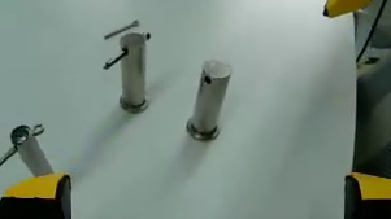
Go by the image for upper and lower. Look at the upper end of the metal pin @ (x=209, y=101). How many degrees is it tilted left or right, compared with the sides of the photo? right by 14°
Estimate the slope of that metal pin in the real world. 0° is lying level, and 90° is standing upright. 89°
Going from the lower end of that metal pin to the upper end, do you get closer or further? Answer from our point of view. closer
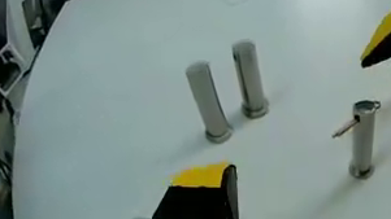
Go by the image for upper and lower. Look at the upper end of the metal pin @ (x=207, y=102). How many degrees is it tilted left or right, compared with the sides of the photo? left by 19°
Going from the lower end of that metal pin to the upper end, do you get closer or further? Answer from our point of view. closer
